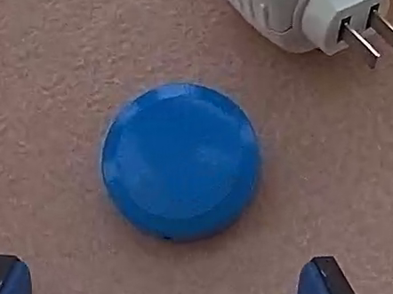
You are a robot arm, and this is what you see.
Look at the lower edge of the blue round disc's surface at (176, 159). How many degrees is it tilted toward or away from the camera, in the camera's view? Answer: Toward the camera by 13 degrees
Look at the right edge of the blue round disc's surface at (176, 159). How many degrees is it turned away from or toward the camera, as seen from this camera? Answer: Toward the camera by 6 degrees
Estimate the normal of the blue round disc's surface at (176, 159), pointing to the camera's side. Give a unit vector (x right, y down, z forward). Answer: (-0.07, -0.25, -0.97)
